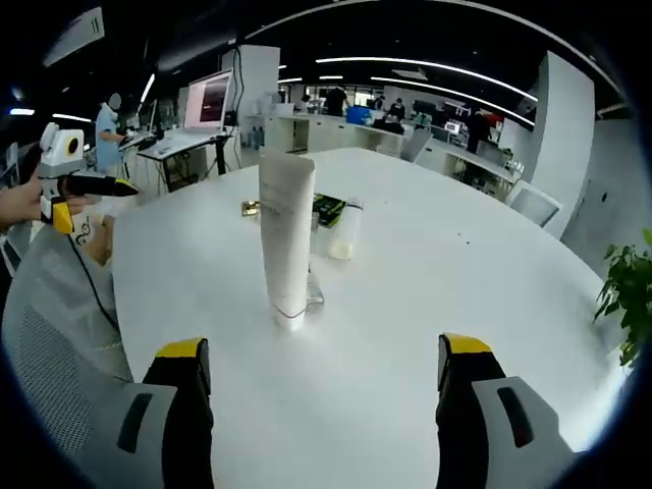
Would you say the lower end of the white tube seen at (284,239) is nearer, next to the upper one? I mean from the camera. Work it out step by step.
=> Ends: lower (291,330); upper (282,147)
Axis, upper to lower (right, down, forward): x=-0.06, y=0.84, z=0.54
Result: no
